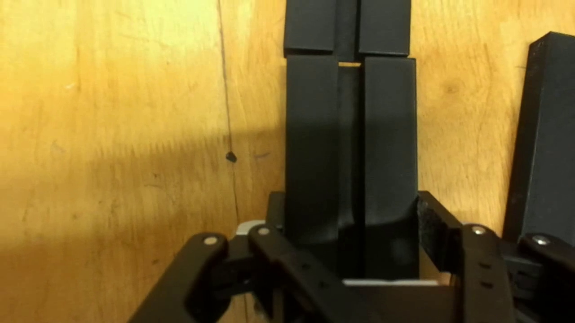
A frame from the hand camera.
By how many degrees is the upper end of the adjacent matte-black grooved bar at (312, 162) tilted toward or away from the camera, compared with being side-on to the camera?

away from the camera by 5°

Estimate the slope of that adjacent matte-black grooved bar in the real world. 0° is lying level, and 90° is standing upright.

0°

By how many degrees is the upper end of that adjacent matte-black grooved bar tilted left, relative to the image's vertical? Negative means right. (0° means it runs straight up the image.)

1

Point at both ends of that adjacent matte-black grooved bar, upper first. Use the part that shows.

(309, 54) and (315, 271)

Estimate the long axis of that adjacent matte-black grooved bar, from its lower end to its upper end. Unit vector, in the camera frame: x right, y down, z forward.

(-0.02, -1.00, 0.08)

